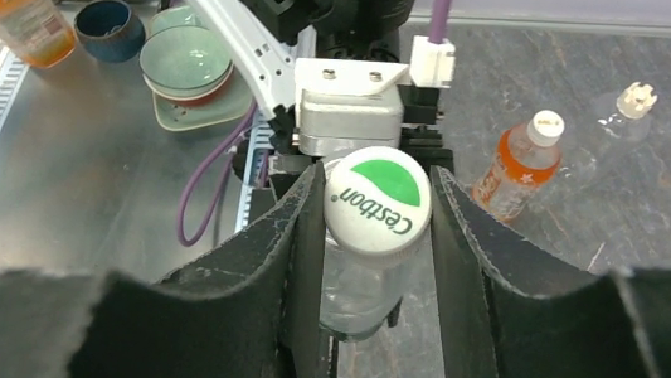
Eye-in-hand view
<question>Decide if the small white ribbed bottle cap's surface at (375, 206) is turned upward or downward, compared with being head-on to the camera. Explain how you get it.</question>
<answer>Normal (right, down, forward): x=-0.09, y=-0.24, z=-0.97
Result: up</answer>
